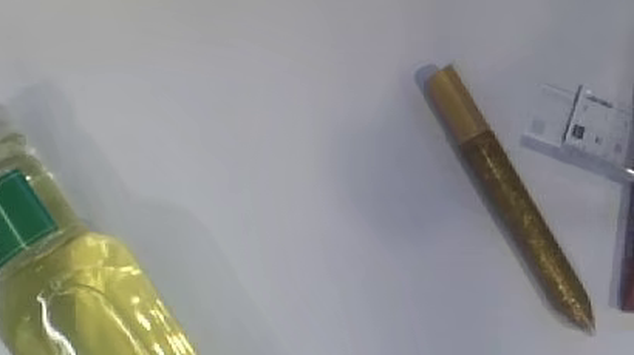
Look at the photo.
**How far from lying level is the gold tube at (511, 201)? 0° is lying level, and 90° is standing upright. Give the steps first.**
Ends: upper (435, 73); lower (590, 333)
Axis, lower to upper (right, down, forward): [-0.52, -0.85, 0.02]
Up: [0.25, -0.18, -0.95]
Result: 0 deg.

